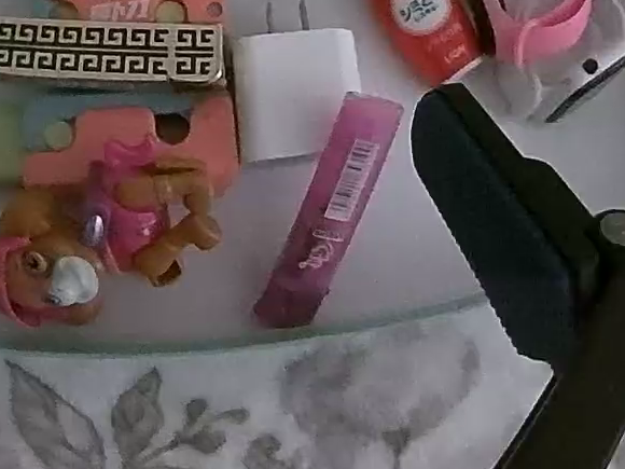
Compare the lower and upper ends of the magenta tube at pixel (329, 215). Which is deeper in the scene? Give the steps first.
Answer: Ends: upper (375, 95); lower (276, 330)
Axis, lower to upper (right, down, forward): (0.34, -0.87, -0.37)
Result: the lower end
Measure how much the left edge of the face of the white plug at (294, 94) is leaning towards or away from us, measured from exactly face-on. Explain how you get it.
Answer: Normal (right, down, forward): (0.16, -0.03, -0.99)
Result: towards us by 8 degrees
